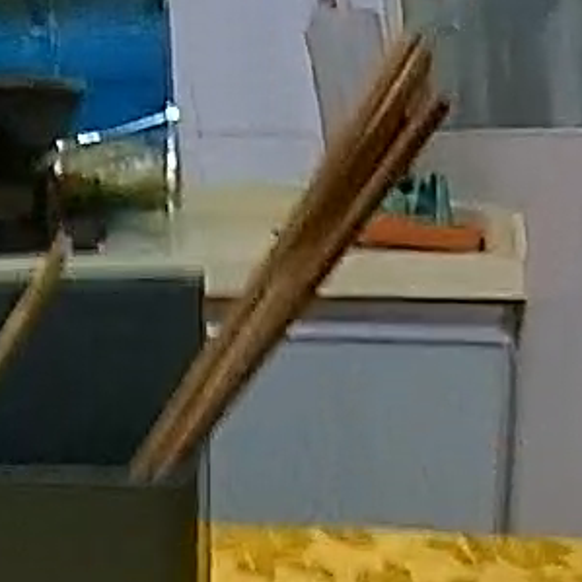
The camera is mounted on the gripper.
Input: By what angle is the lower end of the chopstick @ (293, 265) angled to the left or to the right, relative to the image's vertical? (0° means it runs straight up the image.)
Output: 33° left
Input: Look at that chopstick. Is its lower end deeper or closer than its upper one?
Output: closer
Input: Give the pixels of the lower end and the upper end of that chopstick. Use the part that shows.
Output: (147, 483) and (433, 49)
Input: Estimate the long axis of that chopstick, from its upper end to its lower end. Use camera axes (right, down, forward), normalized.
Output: (-0.55, 0.81, -0.21)
